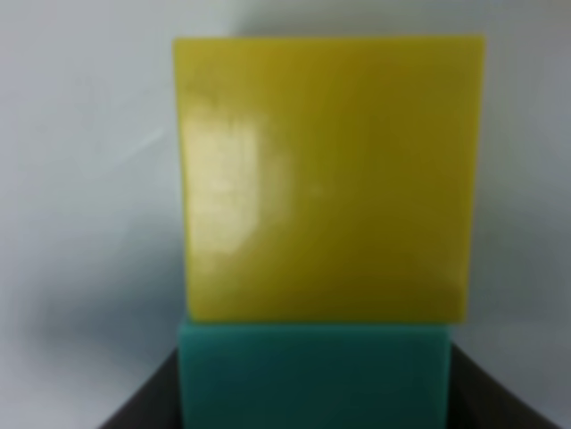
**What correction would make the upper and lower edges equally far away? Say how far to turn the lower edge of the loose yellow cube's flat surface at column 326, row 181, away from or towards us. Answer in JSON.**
{"turn": "towards", "degrees": 9}

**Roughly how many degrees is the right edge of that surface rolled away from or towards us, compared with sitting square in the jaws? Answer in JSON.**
{"direction": "towards", "degrees": 5}

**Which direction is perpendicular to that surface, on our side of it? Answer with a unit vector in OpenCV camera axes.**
x=-0.06, y=0.21, z=-0.97

